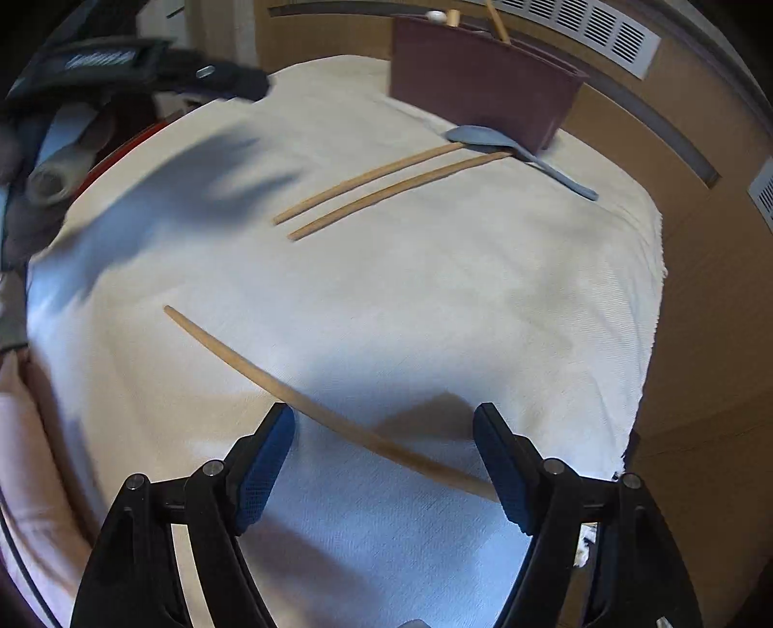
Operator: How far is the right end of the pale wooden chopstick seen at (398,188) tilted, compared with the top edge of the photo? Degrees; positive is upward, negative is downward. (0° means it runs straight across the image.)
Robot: 21
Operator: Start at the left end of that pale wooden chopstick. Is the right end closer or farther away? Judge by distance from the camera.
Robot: Farther away
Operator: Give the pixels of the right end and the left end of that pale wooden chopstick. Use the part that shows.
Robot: (511,151) and (289,238)
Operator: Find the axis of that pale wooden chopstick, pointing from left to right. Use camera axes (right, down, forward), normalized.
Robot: (0.80, -0.51, 0.32)
